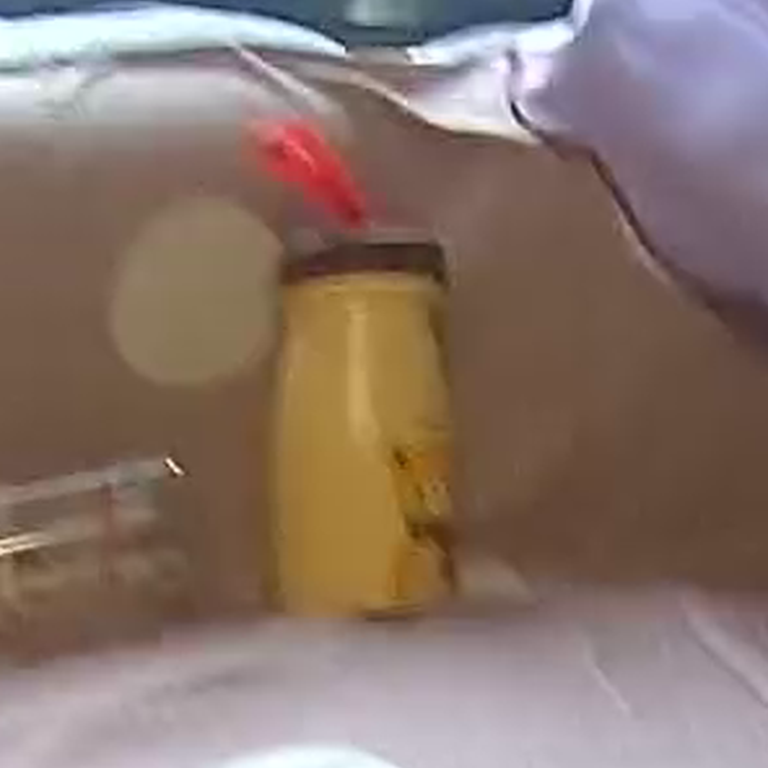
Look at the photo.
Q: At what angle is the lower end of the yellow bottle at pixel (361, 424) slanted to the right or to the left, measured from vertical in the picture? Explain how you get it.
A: Ends: lower (356, 615); upper (372, 234)
Result: 2 deg to the left
